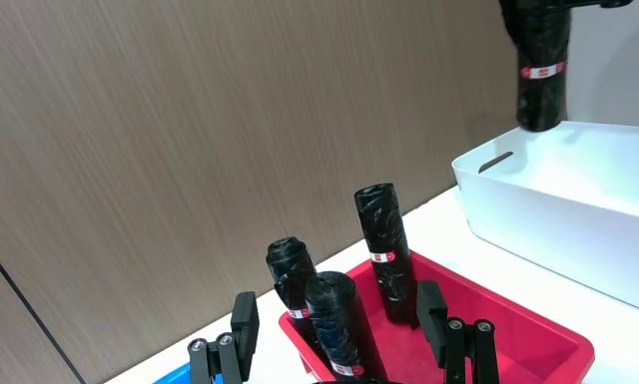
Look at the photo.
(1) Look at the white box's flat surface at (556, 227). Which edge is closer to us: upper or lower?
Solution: upper
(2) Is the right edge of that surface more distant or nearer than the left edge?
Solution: nearer
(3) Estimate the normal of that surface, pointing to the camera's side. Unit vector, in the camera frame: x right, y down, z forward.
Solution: x=-0.85, y=0.47, z=-0.26
